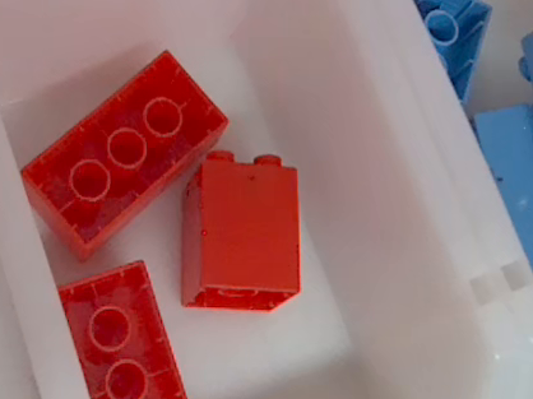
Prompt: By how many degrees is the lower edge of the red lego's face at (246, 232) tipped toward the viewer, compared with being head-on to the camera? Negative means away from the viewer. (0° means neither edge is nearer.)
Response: 15

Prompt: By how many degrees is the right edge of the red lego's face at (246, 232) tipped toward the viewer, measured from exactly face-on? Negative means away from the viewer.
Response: -16

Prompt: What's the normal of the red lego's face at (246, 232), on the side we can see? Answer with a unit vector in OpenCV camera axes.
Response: [0.29, -0.28, -0.92]

